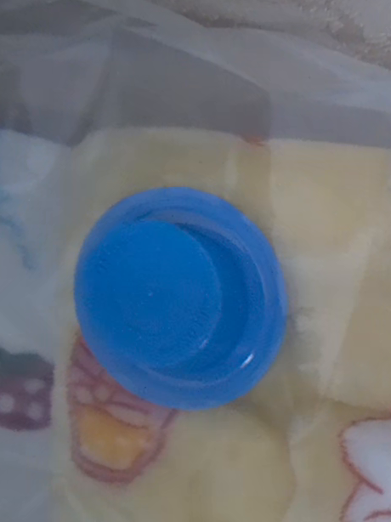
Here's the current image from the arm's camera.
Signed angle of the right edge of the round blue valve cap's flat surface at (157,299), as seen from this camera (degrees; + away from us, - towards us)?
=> -39
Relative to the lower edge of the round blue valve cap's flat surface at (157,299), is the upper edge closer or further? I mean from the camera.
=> Further.
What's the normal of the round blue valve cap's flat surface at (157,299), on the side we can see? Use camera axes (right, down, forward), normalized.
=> (-0.58, -0.28, -0.76)
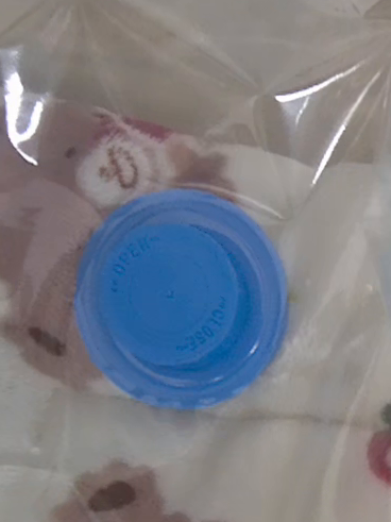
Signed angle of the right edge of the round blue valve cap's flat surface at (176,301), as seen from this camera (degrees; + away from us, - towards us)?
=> -14
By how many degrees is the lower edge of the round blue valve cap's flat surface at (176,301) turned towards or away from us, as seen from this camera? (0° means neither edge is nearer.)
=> 22 degrees towards us.
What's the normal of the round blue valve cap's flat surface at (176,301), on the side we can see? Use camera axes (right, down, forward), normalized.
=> (-0.19, -0.41, -0.89)
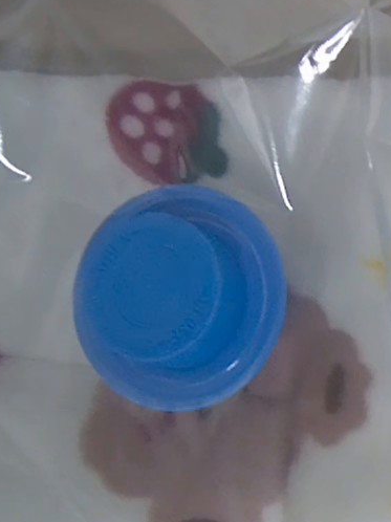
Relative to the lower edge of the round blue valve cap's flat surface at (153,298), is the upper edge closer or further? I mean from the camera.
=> Further.
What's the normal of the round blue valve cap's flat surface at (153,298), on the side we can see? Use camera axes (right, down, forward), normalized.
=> (-0.44, -0.36, -0.82)
